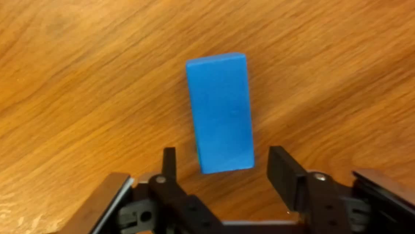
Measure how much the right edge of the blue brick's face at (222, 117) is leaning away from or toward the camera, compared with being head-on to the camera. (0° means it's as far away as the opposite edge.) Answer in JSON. {"direction": "away", "degrees": 5}
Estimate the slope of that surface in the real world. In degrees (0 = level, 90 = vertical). 1°
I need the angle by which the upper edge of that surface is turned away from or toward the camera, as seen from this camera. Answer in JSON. {"direction": "toward", "degrees": 16}
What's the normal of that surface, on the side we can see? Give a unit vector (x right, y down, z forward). [0.03, 0.27, -0.96]
